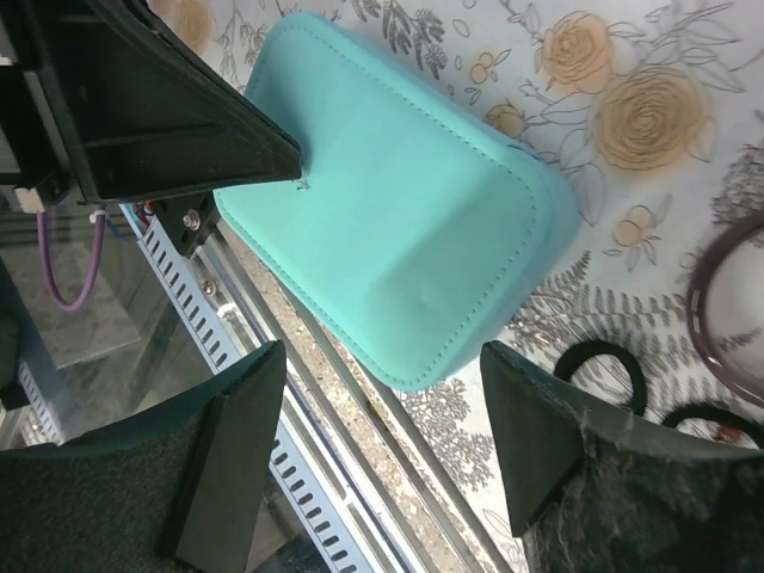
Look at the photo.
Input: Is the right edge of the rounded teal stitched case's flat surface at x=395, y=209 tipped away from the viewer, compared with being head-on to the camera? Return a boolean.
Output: False
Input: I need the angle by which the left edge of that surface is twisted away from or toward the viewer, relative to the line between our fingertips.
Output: Away by 32°.
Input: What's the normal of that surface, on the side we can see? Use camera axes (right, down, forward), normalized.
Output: x=-0.54, y=0.13, z=-0.83
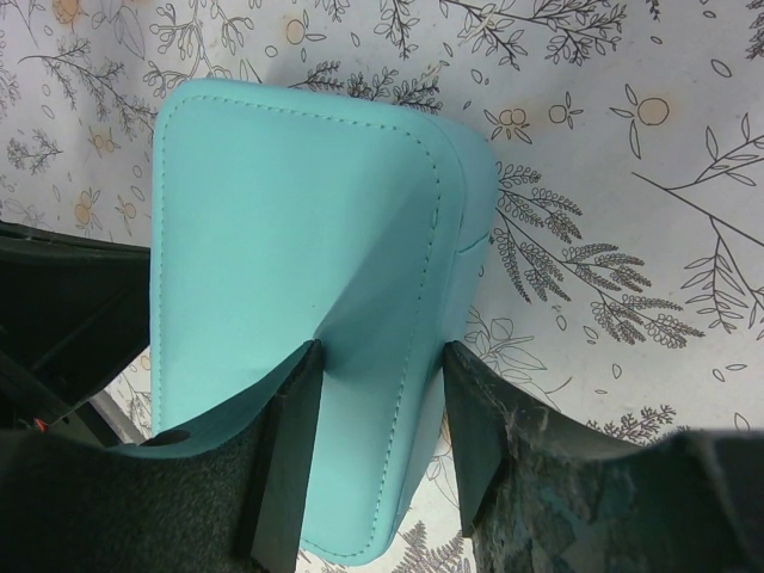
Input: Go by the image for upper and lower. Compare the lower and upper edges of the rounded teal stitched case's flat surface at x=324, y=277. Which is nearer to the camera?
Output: Upper.
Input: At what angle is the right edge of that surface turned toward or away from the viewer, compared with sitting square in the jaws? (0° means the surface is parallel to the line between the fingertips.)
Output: Toward by 22°.
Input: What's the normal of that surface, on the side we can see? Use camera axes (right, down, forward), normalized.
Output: x=-0.38, y=0.22, z=-0.90
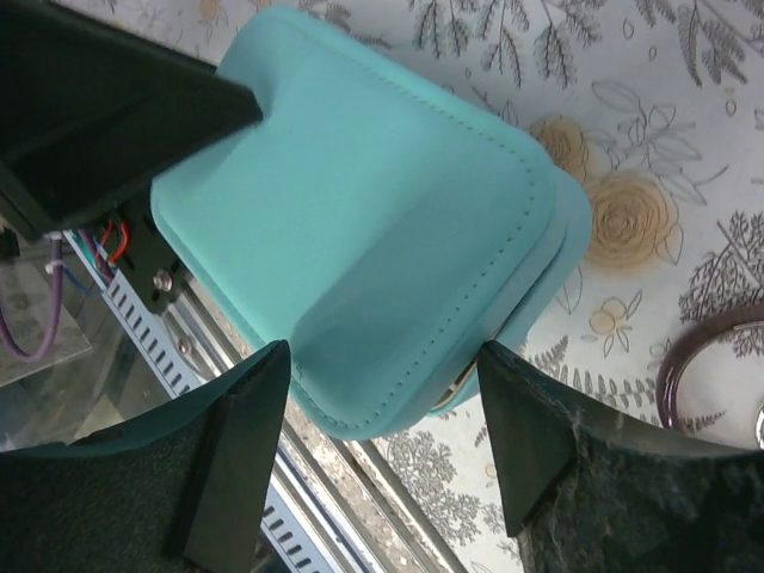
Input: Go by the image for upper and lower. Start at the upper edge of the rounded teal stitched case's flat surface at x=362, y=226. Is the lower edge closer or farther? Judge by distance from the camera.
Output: Closer.
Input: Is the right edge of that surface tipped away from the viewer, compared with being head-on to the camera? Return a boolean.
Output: False
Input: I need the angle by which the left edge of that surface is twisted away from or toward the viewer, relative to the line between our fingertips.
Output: Away by 26°.
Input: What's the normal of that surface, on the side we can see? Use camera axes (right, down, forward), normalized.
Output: x=-0.46, y=-0.14, z=-0.88
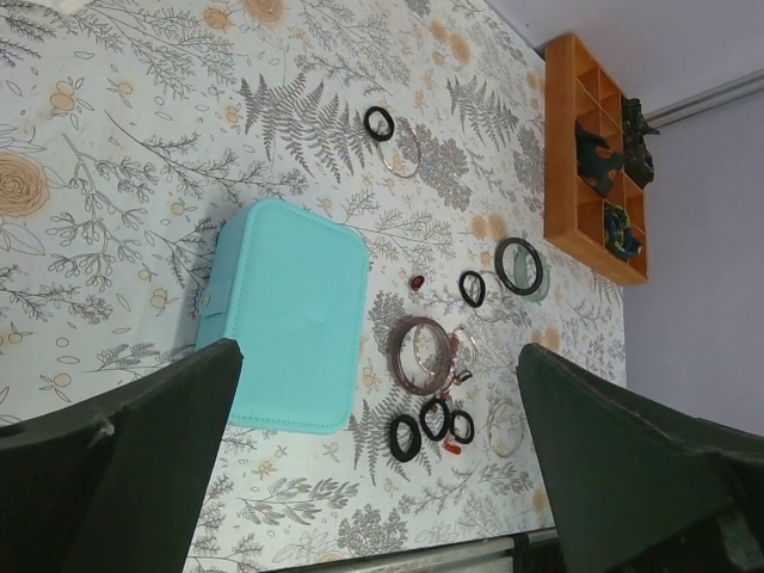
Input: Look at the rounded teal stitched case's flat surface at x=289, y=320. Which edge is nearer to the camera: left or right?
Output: Left.
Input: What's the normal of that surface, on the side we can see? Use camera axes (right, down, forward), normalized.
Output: x=0.67, y=-0.16, z=-0.73
